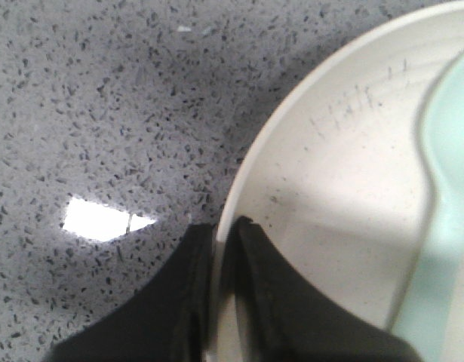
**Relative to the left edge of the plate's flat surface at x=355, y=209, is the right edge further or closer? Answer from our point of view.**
Further.

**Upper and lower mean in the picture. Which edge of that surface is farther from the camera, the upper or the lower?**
The lower edge.

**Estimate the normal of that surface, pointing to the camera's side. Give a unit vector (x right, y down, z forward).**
x=0.10, y=0.10, z=-0.99

